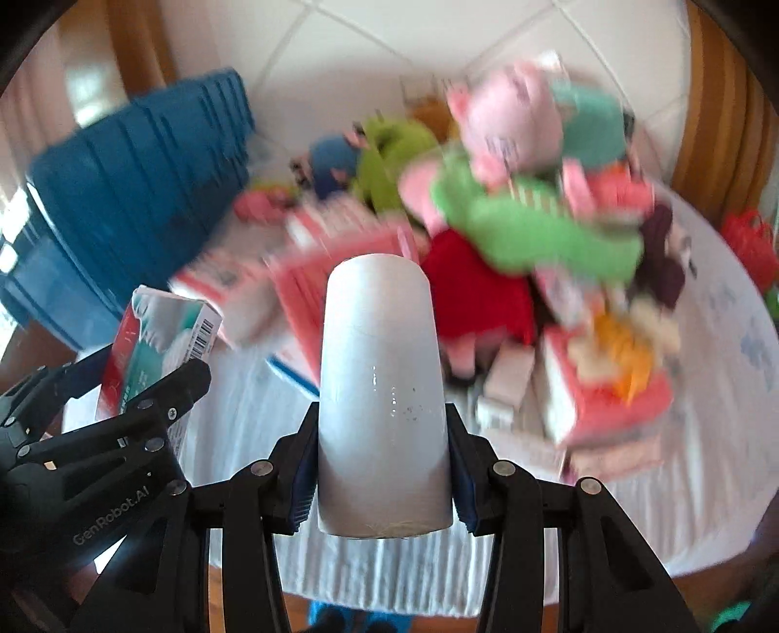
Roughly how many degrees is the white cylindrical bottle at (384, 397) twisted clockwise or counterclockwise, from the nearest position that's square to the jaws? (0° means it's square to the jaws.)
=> Counterclockwise by 5°
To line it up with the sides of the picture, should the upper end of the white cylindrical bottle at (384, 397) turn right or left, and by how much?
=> Turn it right by 4°
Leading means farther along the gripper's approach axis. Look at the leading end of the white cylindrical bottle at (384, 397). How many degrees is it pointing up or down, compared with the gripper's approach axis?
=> Up by 48°
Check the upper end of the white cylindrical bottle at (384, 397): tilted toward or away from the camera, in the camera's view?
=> Away
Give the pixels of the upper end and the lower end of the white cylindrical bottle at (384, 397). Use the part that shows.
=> (374, 254) and (394, 538)
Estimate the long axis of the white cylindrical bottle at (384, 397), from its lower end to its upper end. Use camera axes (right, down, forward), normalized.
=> (-0.08, -0.87, 0.49)
